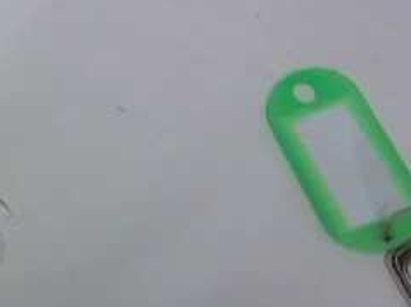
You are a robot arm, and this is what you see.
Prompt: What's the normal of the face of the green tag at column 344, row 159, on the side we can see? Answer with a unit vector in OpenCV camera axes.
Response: x=0.30, y=-0.33, z=-0.89

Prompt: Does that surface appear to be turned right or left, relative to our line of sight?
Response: right

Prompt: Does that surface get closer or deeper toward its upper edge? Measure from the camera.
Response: deeper

